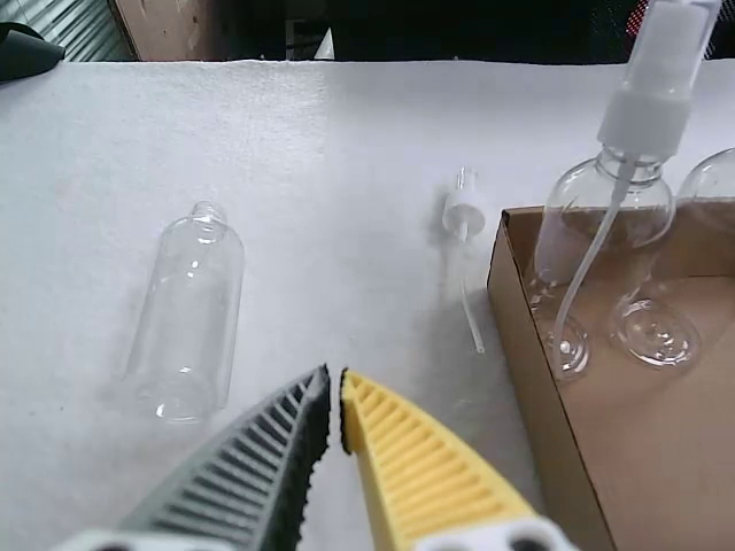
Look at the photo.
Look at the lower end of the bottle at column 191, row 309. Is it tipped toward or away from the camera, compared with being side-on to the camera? Toward the camera
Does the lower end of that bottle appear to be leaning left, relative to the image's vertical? Yes
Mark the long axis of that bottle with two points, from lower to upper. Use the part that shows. column 173, row 421 and column 207, row 202
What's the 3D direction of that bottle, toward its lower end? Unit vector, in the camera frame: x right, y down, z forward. (0.11, 0.74, -0.67)
